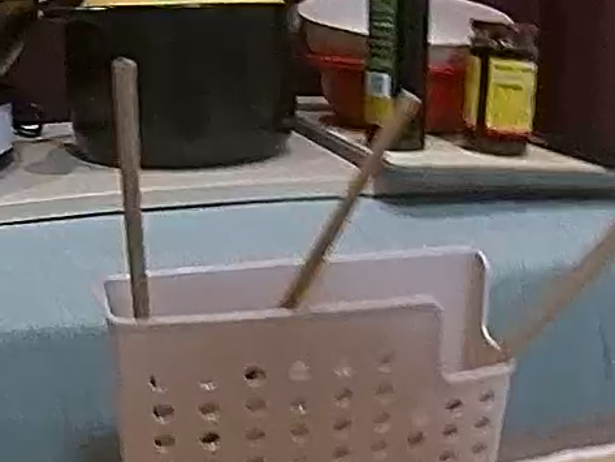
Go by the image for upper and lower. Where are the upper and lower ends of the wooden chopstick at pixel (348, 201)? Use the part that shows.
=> (412, 94) and (285, 309)
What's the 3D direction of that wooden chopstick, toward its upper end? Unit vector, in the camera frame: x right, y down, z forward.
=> x=0.49, y=-0.84, z=-0.23
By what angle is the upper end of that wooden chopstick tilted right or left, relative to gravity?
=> 28 degrees right
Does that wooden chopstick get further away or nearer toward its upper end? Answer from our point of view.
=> Nearer
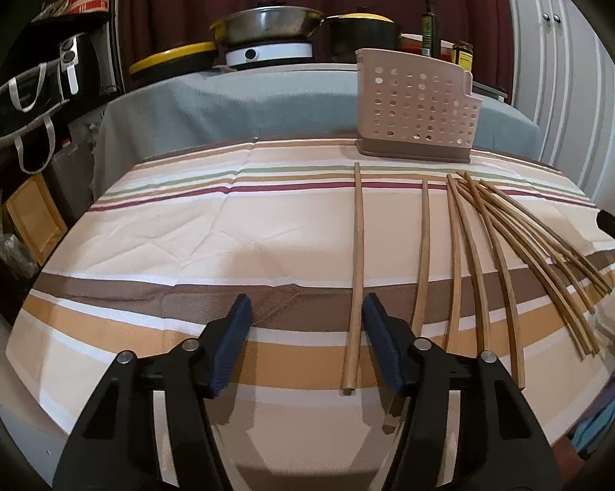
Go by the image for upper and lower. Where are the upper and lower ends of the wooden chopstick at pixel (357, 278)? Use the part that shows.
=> (358, 162) and (348, 393)
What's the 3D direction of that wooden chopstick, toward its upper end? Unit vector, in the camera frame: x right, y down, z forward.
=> x=0.17, y=-0.68, z=0.72
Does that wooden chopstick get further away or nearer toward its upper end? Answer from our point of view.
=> Further away
